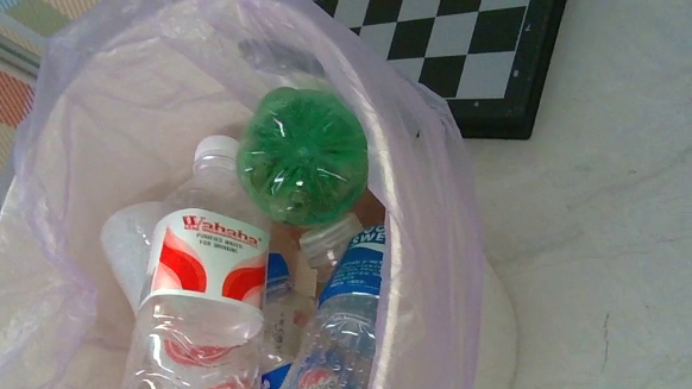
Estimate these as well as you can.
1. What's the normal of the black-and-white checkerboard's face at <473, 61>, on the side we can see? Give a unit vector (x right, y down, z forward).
[-0.48, -0.32, -0.82]
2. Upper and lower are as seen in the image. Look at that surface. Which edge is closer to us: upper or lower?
Lower
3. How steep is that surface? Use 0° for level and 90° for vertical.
1°
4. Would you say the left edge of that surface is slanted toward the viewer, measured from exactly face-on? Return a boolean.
False
